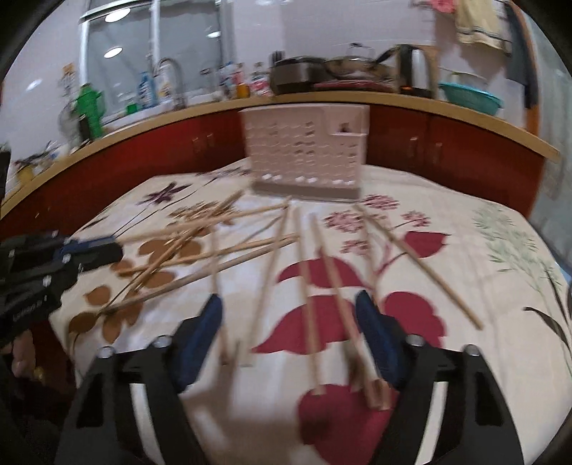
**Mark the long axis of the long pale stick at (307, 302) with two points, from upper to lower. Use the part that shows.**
(295, 208) and (318, 395)

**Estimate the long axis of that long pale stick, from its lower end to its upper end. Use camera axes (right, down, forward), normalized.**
x=-0.03, y=-0.56, z=0.83

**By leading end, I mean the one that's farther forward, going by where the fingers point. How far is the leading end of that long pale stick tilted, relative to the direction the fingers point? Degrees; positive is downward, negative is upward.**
-22

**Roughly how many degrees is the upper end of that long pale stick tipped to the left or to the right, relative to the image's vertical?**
7° left

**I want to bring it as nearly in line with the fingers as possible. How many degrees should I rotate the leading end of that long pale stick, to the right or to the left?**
turn it 2° right

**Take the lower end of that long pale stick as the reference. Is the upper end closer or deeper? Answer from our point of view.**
deeper

